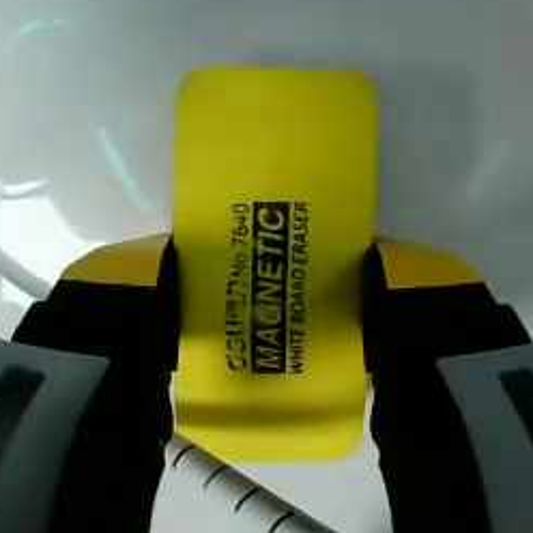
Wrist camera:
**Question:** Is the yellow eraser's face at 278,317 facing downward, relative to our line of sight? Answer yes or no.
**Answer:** yes

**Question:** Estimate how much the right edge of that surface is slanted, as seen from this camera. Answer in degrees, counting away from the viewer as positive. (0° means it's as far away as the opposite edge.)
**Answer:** 3

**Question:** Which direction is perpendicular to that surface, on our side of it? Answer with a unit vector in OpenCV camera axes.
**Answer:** x=0.02, y=0.27, z=-0.96

